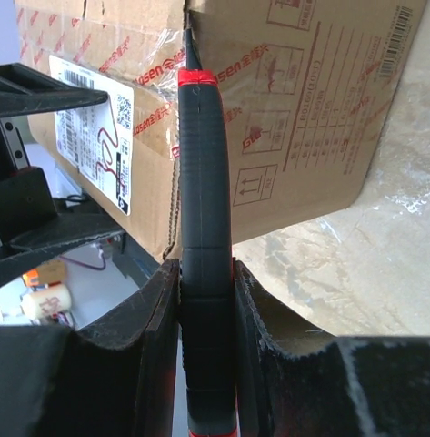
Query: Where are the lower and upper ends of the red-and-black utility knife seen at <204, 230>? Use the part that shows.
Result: <210, 436> and <199, 28>
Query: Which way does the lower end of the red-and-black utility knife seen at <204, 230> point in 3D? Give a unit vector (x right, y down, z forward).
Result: x=0.03, y=1.00, z=-0.05
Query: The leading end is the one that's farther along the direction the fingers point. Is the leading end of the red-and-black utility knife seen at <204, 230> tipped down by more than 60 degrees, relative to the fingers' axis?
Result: No
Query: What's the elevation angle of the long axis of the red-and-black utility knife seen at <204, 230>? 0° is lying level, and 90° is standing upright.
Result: 12 degrees
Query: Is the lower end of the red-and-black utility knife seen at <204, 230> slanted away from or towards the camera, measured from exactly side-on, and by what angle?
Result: 1 degree towards
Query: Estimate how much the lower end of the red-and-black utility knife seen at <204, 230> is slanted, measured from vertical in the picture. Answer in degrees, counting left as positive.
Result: -2
